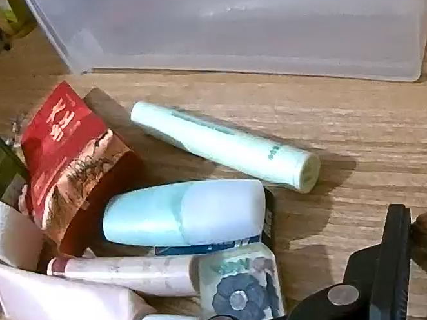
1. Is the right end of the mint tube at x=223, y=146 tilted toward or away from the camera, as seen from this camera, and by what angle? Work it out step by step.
Ends: right x=317, y=178; left x=132, y=110
Axis, left to right (right, down, forward): (0.70, 0.26, -0.67)
Result: 44 degrees toward
